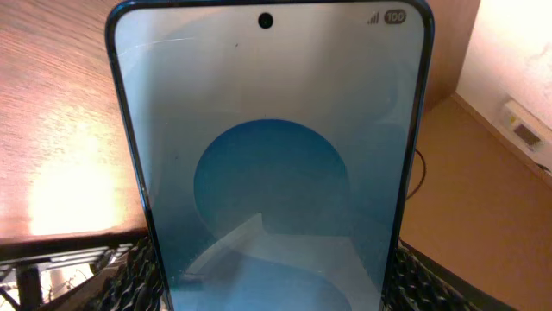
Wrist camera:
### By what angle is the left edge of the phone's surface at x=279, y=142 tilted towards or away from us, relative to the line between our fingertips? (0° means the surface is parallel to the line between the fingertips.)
2 deg away from us

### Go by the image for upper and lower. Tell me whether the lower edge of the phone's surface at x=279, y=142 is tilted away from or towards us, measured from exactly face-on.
Away from us

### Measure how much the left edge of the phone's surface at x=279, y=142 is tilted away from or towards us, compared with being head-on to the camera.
2 deg away from us

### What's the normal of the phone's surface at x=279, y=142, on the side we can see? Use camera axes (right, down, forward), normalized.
[-0.04, 0.37, -0.93]

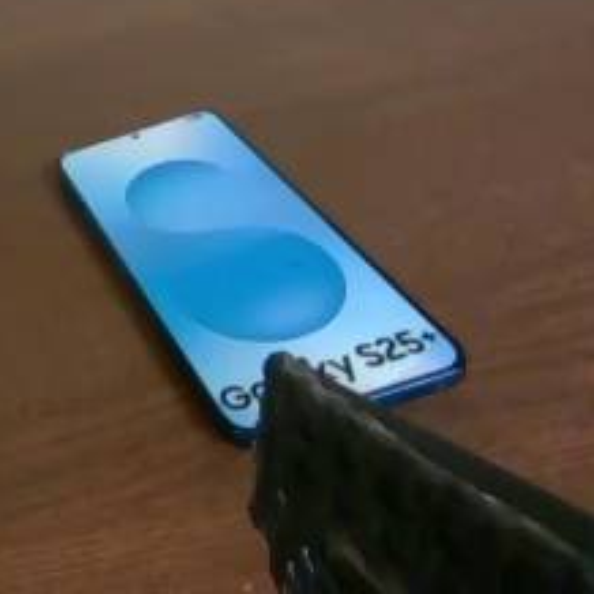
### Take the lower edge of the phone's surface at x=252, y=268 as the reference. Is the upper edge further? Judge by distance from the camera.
Yep

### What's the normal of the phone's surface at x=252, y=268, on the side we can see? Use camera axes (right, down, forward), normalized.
[0.01, -0.70, -0.71]

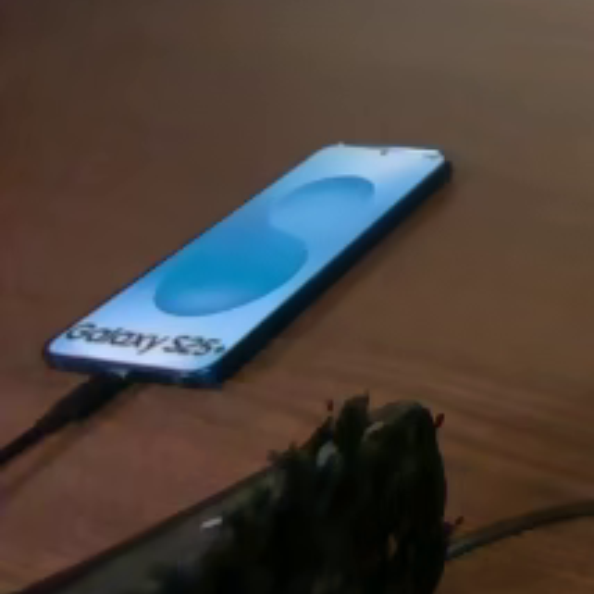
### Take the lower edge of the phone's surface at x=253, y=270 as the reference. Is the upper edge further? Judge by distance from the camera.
Yep

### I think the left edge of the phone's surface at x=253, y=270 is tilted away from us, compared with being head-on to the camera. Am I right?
Yep

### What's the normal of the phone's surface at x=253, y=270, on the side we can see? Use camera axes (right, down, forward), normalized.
[-0.31, -0.79, -0.53]

